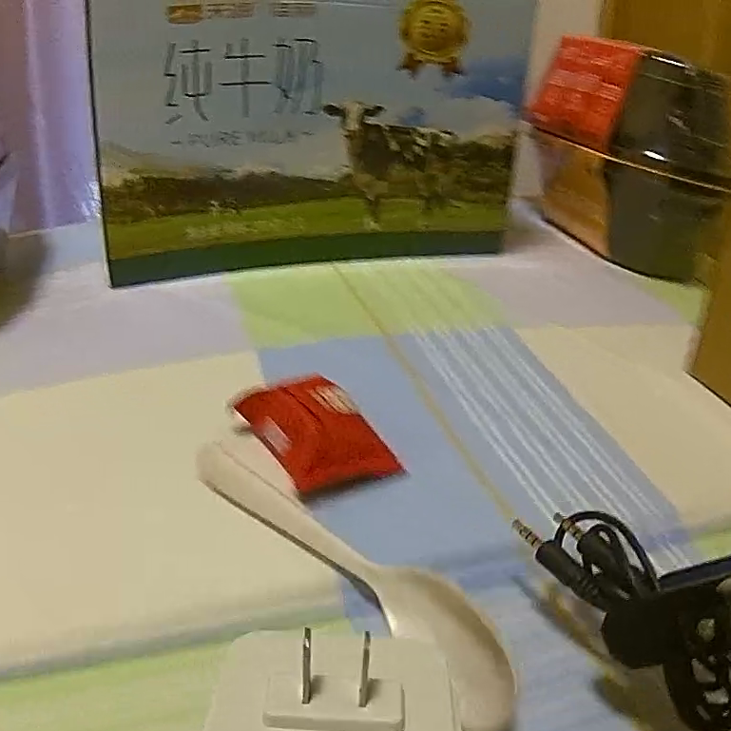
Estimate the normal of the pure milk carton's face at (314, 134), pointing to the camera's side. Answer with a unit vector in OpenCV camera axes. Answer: [0.34, 0.46, -0.82]
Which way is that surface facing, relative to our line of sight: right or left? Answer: Right.
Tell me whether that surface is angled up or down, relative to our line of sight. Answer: Down.
